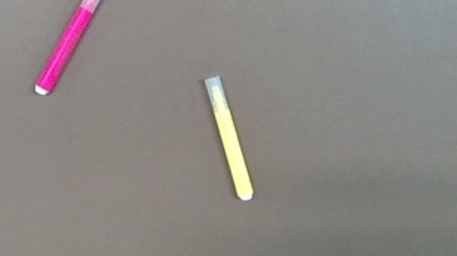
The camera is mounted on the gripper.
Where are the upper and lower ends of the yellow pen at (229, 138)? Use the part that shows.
(211, 77) and (247, 200)
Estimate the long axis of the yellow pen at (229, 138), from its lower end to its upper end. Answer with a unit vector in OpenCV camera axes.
(-0.26, -0.95, -0.19)
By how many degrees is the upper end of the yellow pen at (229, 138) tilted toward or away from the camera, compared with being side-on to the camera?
12 degrees toward.
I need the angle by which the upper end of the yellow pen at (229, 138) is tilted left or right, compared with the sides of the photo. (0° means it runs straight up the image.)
16 degrees left.
